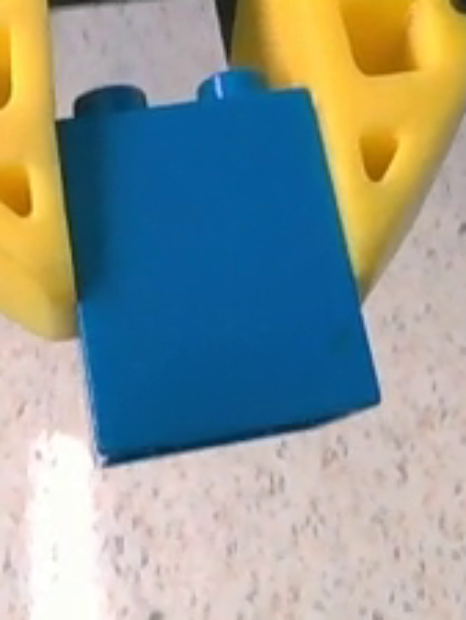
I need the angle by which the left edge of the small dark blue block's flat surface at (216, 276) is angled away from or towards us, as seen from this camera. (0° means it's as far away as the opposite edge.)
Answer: 6 degrees towards
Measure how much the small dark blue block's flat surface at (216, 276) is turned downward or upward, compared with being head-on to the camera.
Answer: 13 degrees up
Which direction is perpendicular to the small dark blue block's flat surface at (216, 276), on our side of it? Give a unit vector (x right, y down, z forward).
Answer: (0.11, -0.19, -0.98)
